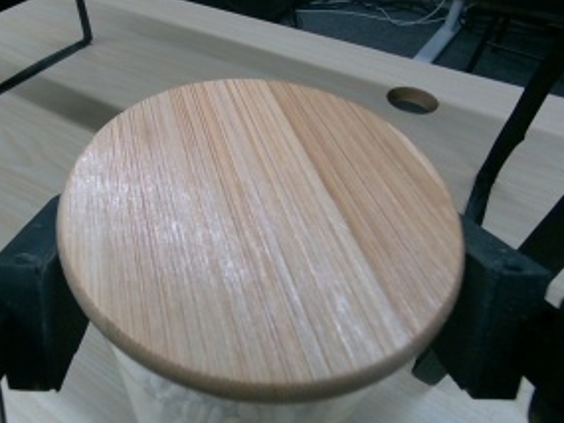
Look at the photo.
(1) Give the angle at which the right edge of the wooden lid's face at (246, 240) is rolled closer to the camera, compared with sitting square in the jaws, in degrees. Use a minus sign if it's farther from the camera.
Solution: 0
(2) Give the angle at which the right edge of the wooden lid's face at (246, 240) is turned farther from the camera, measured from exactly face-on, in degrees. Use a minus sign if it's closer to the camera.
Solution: 6
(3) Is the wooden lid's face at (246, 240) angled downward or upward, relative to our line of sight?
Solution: Up.
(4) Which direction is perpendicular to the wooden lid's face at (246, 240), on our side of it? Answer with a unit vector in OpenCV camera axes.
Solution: [0.15, -0.65, -0.75]
